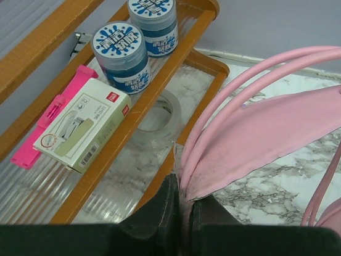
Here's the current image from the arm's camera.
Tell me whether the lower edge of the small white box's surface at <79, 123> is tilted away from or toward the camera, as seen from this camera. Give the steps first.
Normal (right, down, forward): x=-0.01, y=-0.45, z=-0.89
Result: Toward.
